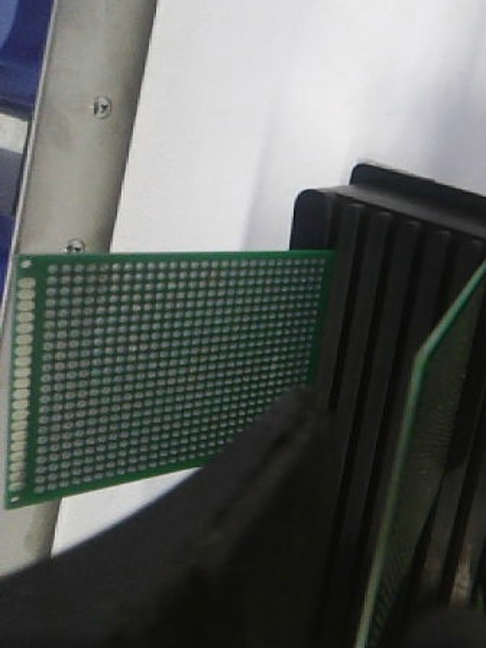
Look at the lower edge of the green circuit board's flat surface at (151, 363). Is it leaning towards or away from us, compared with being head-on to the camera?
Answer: Away
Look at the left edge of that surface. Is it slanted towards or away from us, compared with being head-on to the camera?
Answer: Towards
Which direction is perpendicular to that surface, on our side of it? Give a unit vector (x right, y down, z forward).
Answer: [0.44, 0.34, -0.83]
